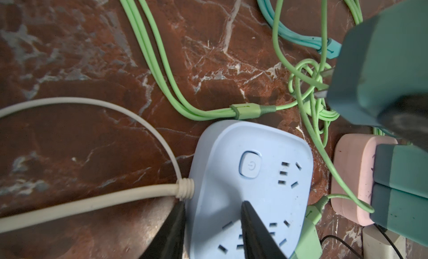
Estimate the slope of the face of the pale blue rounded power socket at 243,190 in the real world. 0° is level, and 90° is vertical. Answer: 2°
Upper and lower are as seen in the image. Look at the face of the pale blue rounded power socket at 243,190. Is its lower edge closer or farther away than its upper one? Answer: farther away
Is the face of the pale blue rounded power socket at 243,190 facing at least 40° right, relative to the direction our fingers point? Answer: no
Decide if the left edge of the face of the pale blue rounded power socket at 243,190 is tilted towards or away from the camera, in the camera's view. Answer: towards
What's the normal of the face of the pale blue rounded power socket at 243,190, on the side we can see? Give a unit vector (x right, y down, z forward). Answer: [0.38, 0.10, -0.92]
